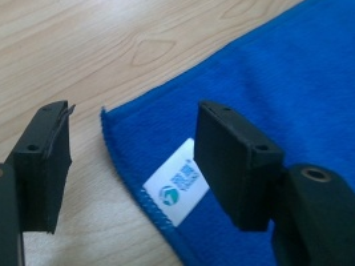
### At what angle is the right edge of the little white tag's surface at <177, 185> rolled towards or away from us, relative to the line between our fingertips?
Towards by 1°.

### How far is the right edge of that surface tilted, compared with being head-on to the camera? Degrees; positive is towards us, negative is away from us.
-13

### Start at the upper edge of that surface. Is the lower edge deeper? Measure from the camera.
No.

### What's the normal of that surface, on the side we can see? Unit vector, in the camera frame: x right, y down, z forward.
(0.21, -0.41, -0.89)

